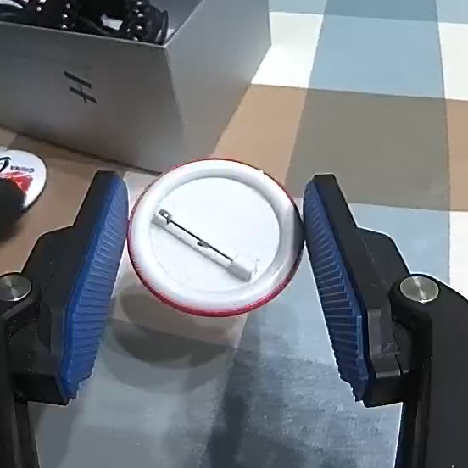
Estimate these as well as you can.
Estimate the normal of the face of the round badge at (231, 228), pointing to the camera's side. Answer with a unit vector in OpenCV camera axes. (-0.02, -0.37, -0.93)
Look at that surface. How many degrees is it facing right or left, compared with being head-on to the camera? Left by 1 deg.
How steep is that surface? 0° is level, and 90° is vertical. 13 deg.
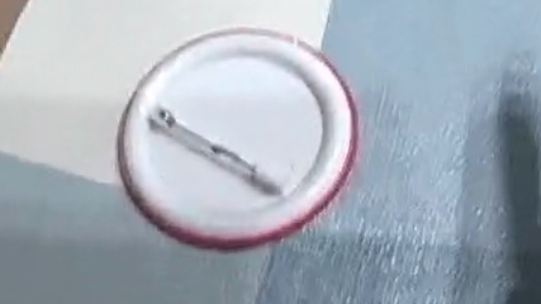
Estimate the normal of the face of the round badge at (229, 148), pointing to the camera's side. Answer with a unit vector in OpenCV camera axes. (-0.12, -0.36, -0.92)
